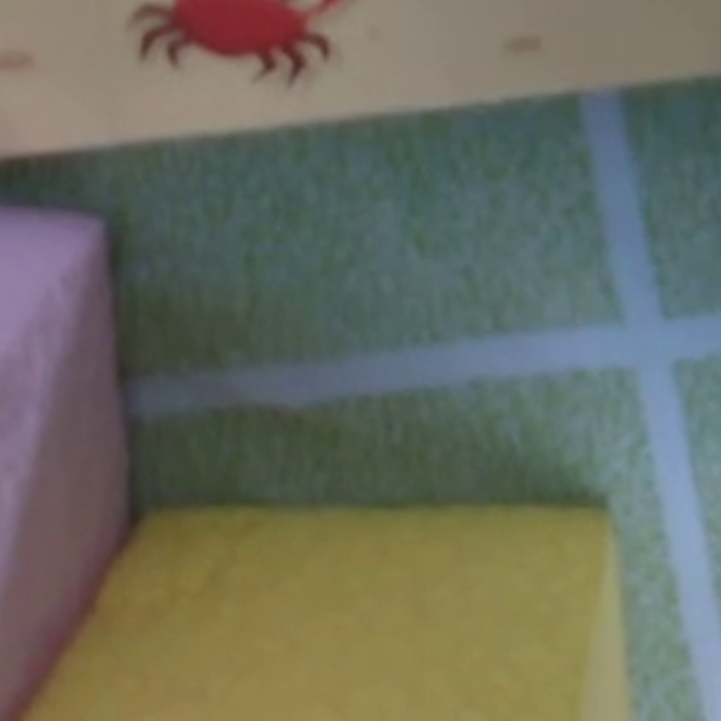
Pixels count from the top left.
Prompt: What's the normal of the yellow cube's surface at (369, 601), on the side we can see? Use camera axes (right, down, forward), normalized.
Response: (-0.11, -0.88, -0.47)

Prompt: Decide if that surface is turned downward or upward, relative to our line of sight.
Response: upward

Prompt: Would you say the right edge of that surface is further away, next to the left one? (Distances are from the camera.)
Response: no

